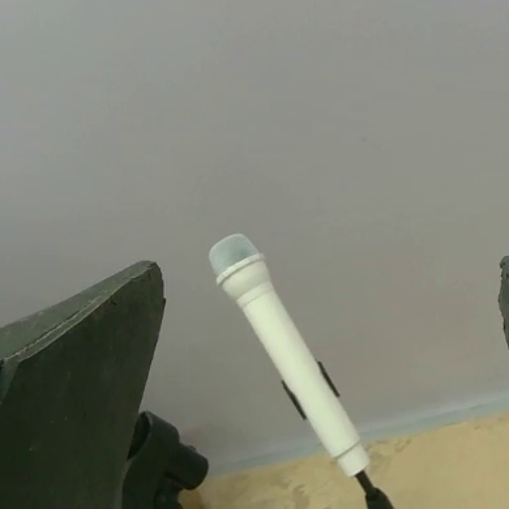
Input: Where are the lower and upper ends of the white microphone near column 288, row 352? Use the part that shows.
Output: column 359, row 473 and column 222, row 239
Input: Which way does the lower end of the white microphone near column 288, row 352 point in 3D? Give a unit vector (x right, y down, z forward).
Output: x=0.50, y=0.85, z=-0.17
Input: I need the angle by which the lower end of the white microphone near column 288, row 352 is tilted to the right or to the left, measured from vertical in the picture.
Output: 30° right
